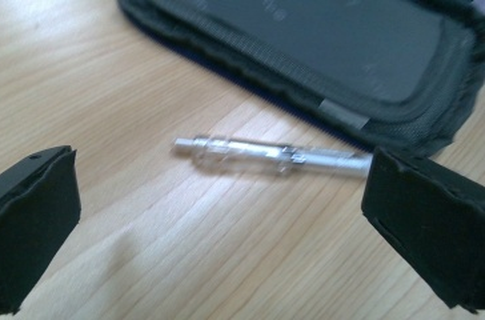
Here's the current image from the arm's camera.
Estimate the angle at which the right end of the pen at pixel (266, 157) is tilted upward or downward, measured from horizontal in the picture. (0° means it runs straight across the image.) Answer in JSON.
{"direction": "down", "degrees": 3}

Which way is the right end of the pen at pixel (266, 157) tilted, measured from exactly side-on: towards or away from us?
away

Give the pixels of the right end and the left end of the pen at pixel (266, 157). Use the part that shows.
(371, 163) and (174, 151)

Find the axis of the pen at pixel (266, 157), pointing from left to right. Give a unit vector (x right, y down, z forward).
x=0.99, y=0.06, z=0.11

